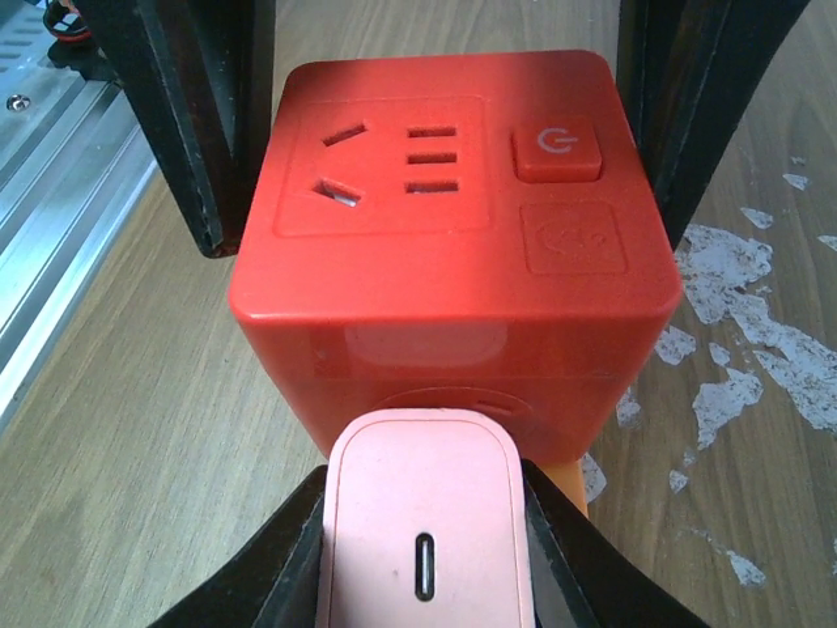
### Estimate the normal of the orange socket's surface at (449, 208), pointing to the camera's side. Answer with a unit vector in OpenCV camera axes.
x=-0.05, y=-0.52, z=-0.85

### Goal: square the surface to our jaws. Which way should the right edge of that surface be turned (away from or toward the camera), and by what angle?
turn it 2° away from the camera

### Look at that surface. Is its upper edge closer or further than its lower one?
further

